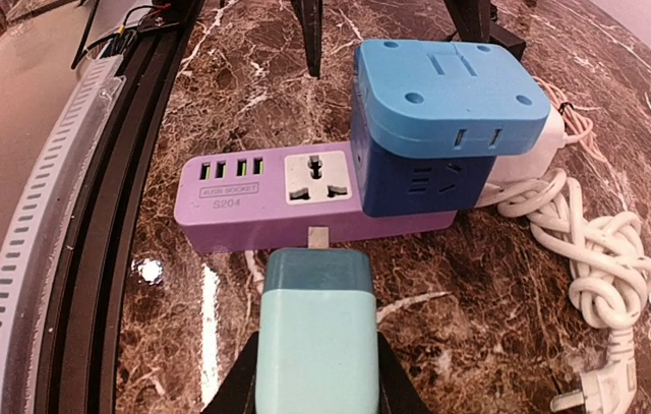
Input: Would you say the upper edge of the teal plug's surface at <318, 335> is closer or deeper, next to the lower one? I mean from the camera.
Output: Deeper.
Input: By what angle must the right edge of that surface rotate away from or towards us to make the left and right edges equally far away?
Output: Turn it 1 degree towards us.
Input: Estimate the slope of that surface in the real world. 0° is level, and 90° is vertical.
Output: 5 degrees.
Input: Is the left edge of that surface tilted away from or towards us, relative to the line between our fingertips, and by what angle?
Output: 1 degree towards.
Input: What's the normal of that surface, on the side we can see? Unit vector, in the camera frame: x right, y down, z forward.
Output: x=0.03, y=-0.63, z=-0.78
